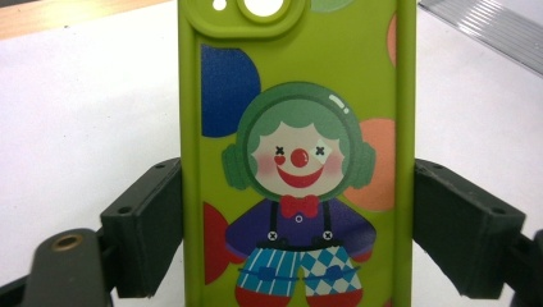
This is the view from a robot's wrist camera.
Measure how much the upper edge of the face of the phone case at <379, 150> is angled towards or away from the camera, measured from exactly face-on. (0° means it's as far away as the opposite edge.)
7 degrees towards
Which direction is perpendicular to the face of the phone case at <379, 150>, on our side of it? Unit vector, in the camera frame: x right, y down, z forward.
x=0.02, y=0.13, z=-0.99
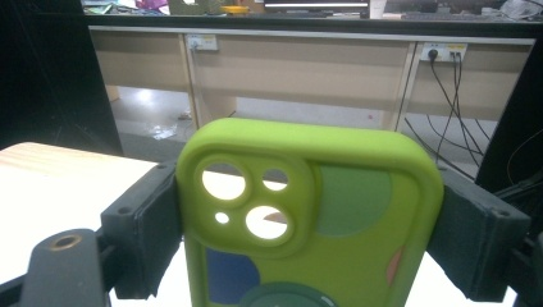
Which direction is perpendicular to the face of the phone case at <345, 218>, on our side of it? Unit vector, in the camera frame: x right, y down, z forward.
x=-0.10, y=0.30, z=-0.95
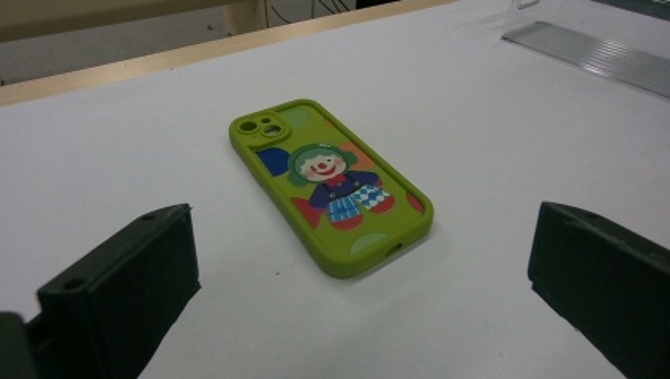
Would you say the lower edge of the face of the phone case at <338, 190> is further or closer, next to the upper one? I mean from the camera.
closer
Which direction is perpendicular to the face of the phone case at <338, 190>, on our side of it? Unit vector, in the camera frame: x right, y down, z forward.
x=0.02, y=-0.70, z=-0.71
